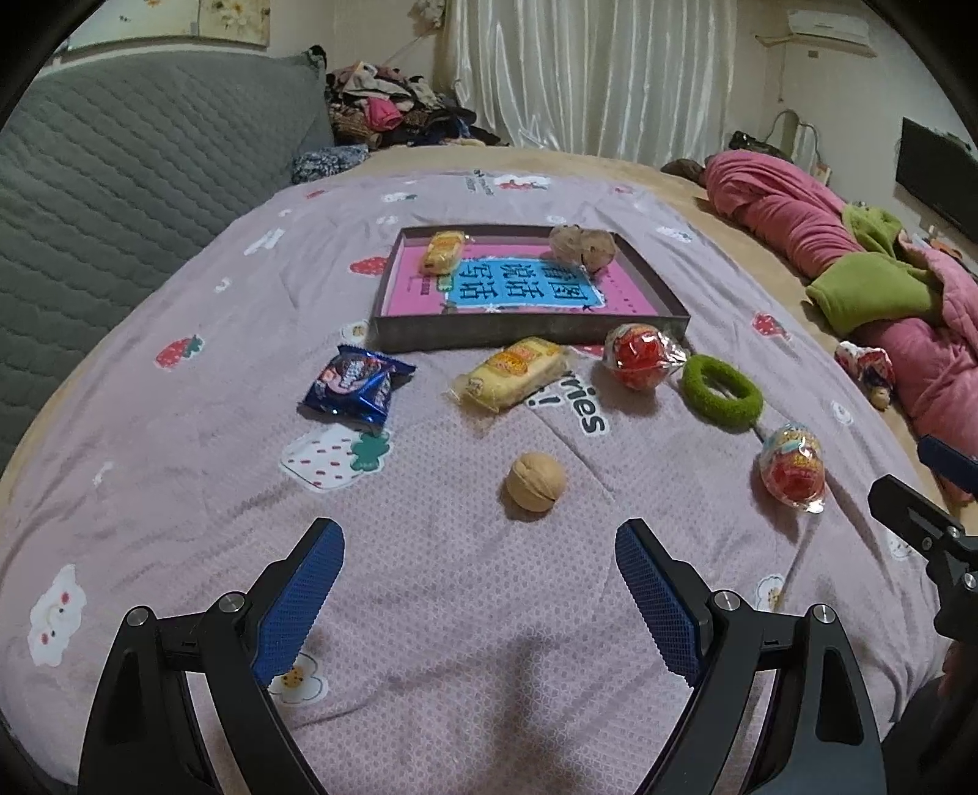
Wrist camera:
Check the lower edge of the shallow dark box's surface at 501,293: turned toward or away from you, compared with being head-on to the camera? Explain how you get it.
Normal (right, down, forward): (0.03, -0.71, -0.70)
Result: toward
